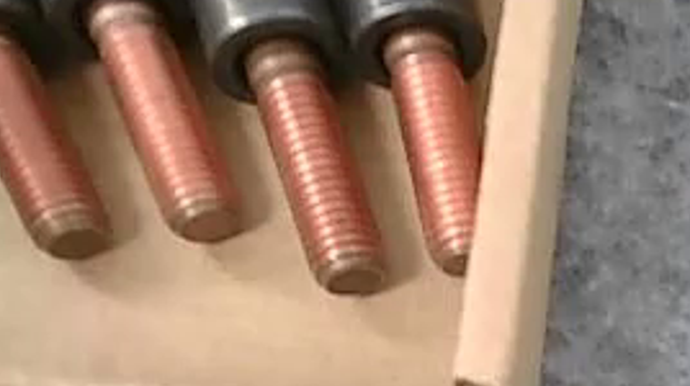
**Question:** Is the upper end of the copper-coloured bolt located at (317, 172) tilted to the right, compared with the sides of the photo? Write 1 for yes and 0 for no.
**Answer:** 0

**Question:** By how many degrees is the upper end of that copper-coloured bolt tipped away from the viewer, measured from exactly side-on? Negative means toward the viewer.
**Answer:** 30

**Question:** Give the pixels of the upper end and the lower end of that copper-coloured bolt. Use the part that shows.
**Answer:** (274, 38) and (358, 295)

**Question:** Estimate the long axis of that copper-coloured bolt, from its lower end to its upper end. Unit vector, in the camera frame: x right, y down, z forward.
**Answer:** [-0.23, -0.85, 0.48]

